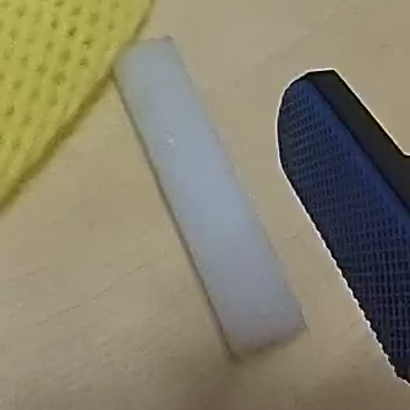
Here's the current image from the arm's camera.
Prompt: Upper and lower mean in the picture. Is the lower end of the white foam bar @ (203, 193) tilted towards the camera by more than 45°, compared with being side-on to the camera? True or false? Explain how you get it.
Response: Ends: lower (273, 348); upper (130, 37)
Axis, upper to lower (right, down, forward): x=0.40, y=0.85, z=-0.35
Result: False

